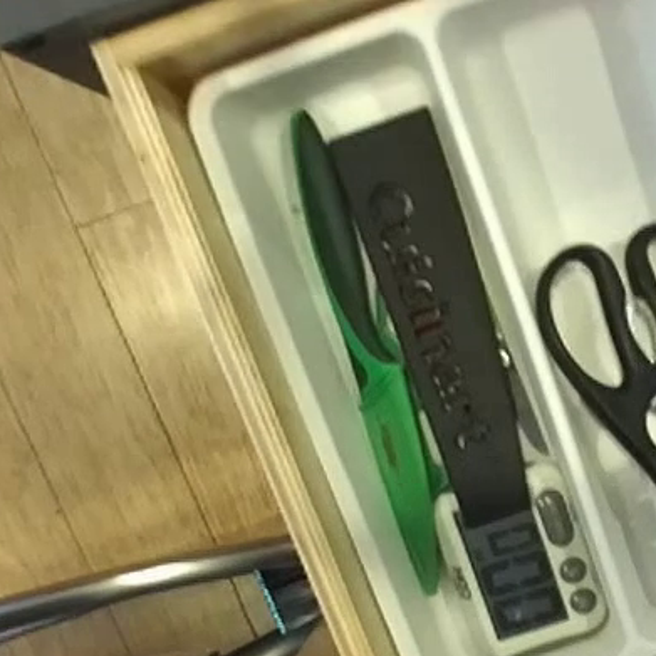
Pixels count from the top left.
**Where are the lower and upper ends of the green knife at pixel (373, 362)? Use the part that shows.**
(443, 590) and (295, 112)

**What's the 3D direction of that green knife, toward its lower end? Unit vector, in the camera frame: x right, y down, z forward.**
x=0.29, y=0.96, z=-0.01

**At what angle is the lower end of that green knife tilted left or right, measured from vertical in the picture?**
Right by 17 deg

